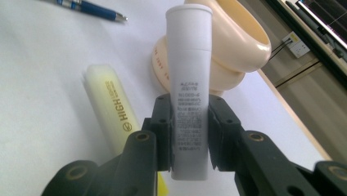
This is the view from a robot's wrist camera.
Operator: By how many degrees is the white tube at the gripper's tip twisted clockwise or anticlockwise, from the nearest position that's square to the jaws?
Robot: anticlockwise by 1 deg
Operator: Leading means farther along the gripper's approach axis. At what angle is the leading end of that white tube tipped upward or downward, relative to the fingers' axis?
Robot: up by 75 deg
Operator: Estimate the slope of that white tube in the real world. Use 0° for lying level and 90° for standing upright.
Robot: 34 deg
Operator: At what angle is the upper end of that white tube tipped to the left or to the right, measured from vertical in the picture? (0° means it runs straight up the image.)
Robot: left by 1 deg
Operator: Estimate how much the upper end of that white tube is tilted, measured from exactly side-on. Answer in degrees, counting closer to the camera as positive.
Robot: 2
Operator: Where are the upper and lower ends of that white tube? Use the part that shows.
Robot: 188,4 and 191,180
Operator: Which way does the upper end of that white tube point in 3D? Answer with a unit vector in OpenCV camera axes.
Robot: [-0.02, -1.00, -0.06]
